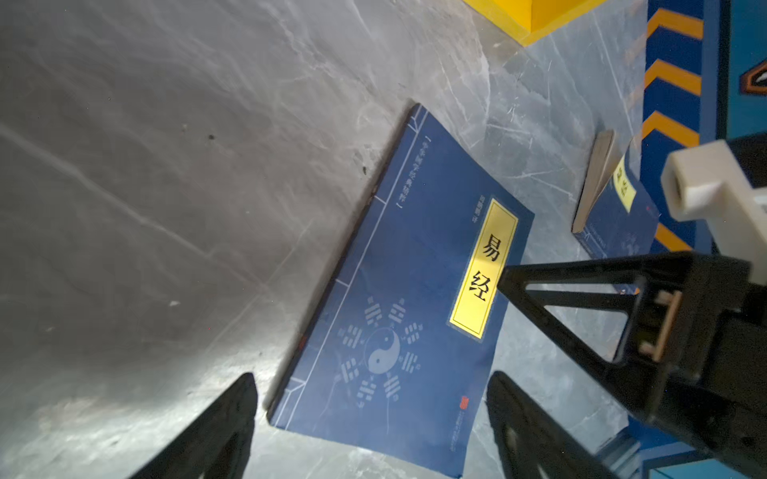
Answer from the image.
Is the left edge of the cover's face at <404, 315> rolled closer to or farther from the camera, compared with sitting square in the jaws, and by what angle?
Closer by 26 deg.
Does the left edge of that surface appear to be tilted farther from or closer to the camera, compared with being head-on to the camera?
Closer.
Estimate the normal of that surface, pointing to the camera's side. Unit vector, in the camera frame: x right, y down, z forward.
(0.48, -0.01, -0.88)
